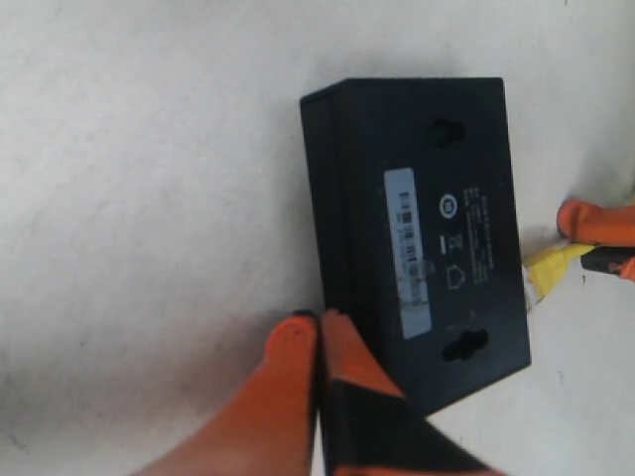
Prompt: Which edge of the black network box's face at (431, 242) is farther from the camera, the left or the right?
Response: right

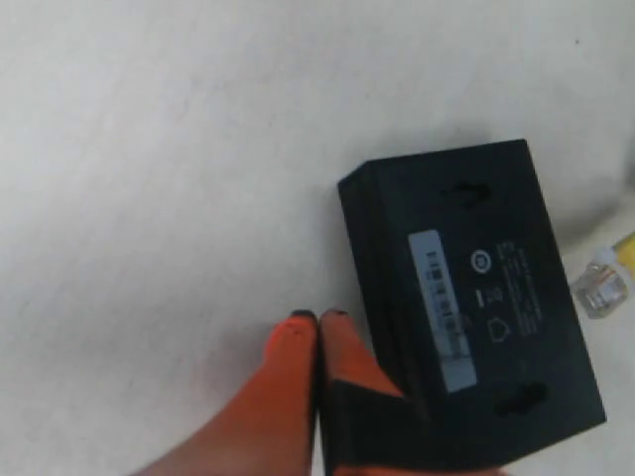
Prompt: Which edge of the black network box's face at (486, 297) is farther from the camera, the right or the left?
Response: right

